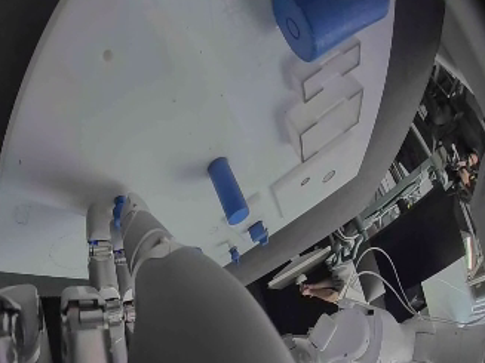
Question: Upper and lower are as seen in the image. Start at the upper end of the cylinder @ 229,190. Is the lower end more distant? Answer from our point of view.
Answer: no

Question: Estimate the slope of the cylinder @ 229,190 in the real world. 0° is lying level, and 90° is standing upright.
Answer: 86 degrees

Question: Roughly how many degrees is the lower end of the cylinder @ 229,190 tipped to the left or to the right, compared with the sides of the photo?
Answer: 25 degrees to the right

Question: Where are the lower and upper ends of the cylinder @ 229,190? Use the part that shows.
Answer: 242,220 and 215,161

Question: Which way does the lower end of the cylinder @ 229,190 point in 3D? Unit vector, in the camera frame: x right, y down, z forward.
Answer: (0.45, 0.72, -0.53)

